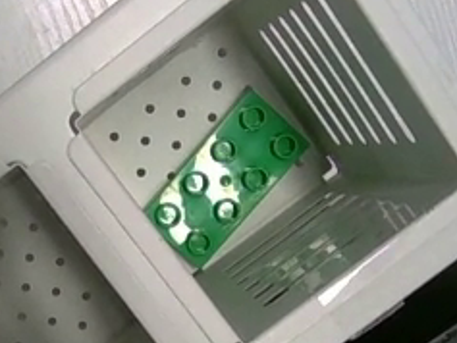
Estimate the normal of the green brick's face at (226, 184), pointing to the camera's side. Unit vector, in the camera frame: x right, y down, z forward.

(0.17, 0.03, -0.99)

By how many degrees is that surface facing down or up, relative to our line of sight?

3° down.

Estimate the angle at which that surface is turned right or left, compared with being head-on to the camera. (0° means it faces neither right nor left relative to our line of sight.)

10° right.

